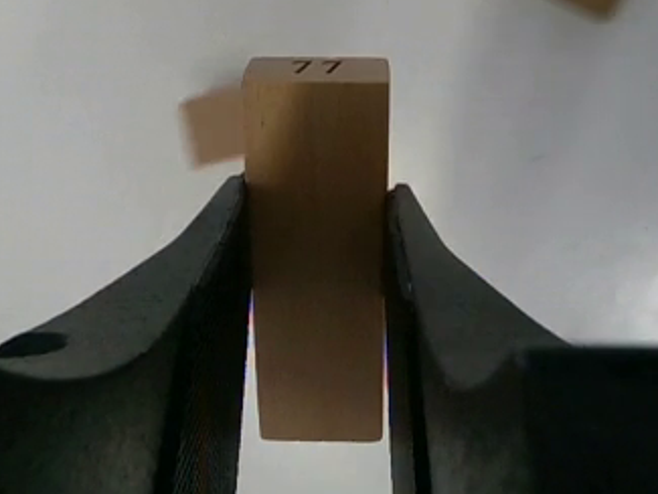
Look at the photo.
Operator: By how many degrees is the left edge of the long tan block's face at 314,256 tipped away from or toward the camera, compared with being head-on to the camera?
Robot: Away by 4°.
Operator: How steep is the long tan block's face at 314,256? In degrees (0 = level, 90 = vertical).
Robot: 17°.
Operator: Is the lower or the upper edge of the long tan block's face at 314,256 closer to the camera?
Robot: Upper.
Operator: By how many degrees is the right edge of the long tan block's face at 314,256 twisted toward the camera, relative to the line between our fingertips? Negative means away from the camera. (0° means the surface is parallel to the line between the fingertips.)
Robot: 0
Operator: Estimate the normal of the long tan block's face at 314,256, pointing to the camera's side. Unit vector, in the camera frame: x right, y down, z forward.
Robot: x=-0.04, y=0.43, z=-0.90
